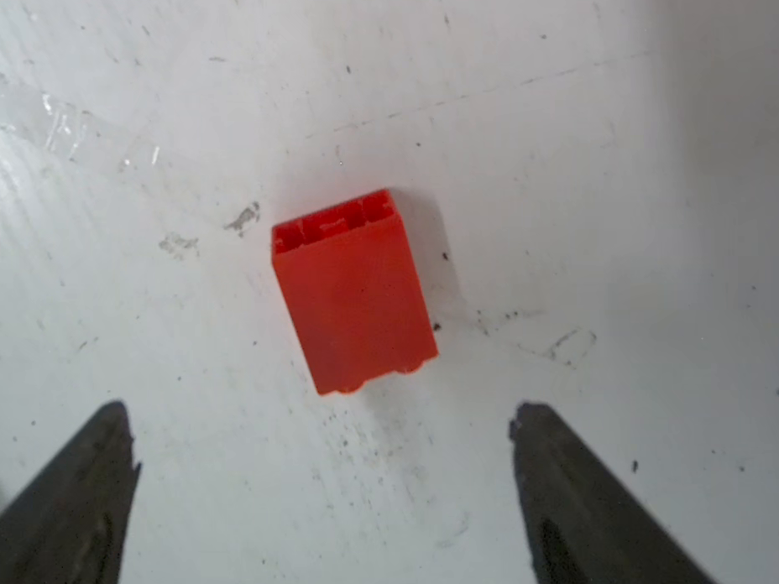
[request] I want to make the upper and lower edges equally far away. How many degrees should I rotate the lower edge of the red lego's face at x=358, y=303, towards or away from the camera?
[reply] turn it 33° towards the camera
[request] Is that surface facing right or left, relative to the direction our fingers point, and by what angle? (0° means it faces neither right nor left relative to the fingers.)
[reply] 6° right
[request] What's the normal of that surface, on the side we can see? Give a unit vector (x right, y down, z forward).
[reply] [0.22, 0.52, -0.82]
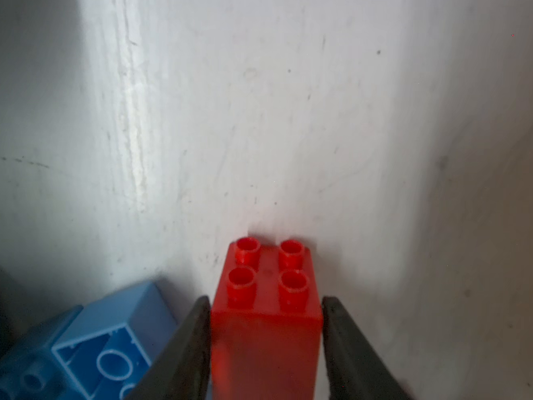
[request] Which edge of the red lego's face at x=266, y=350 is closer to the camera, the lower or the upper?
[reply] upper
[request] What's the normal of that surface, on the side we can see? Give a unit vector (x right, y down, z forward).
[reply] [-0.03, 0.39, -0.92]
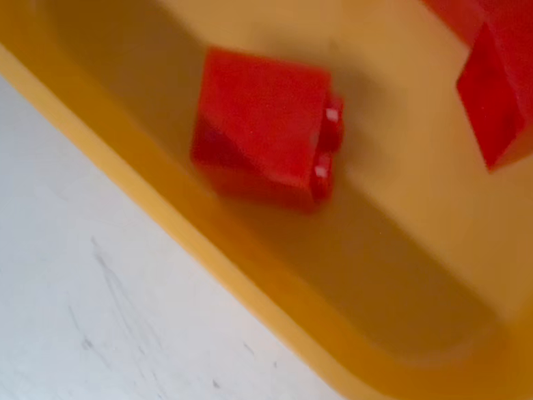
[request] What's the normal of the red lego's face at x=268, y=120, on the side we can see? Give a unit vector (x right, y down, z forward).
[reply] [-0.17, -0.28, -0.95]
